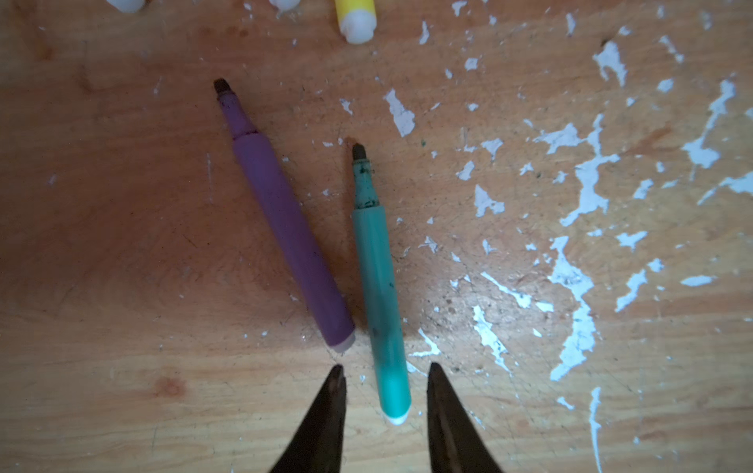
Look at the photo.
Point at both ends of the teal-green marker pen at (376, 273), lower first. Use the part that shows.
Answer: (400, 424) and (357, 143)
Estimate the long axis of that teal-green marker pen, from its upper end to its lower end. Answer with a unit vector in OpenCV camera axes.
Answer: (0.16, 0.98, 0.12)
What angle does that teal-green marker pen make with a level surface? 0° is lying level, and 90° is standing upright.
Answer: 2 deg
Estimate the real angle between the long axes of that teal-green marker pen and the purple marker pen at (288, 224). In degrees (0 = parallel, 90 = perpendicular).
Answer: 16 deg
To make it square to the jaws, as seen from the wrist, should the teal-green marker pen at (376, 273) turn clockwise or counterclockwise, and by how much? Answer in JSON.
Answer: {"turn": "clockwise", "degrees": 10}
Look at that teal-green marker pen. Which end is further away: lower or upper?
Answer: The lower end
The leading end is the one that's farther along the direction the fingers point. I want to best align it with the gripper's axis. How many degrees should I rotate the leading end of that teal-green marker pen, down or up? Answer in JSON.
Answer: {"turn": "down", "degrees": 69}
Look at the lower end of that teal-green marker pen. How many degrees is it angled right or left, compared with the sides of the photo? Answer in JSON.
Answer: {"direction": "right", "degrees": 9}
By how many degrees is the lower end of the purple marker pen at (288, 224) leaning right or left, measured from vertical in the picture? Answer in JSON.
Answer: {"direction": "right", "degrees": 25}
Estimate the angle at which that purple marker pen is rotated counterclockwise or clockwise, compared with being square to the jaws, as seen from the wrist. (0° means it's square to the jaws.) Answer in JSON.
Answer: {"direction": "counterclockwise", "degrees": 26}
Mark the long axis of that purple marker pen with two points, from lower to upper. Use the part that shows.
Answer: (347, 348) and (219, 78)
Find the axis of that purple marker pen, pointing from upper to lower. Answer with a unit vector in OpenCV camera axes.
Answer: (0.42, 0.90, 0.15)
